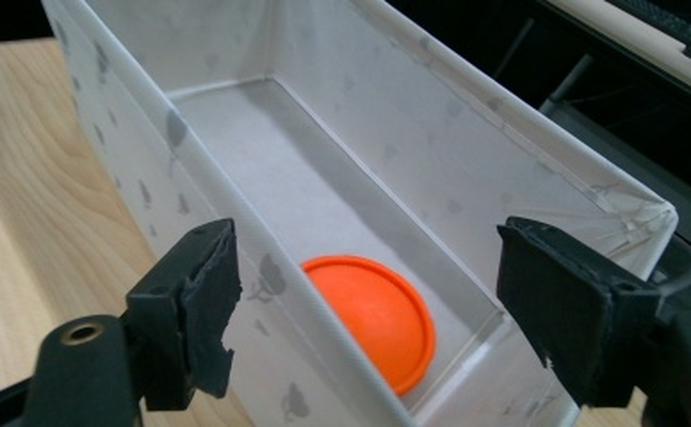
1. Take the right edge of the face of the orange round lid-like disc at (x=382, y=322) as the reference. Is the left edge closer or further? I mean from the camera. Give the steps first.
Normal (right, down, forward): (0.27, -0.59, -0.76)
Result: closer
